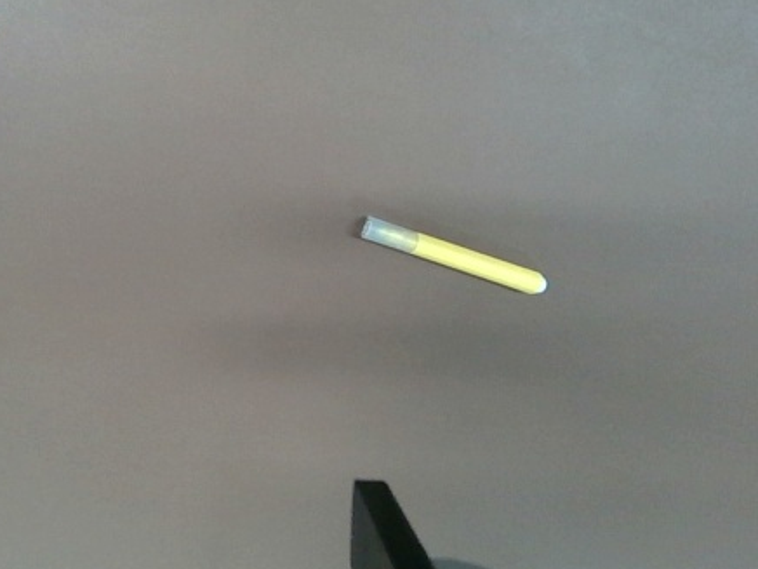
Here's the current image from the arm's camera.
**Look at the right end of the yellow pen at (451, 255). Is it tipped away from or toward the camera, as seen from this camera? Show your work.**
Ends: right (546, 287); left (363, 226)
Axis, left to right (right, down, forward): [0.90, 0.30, 0.32]
Result: away

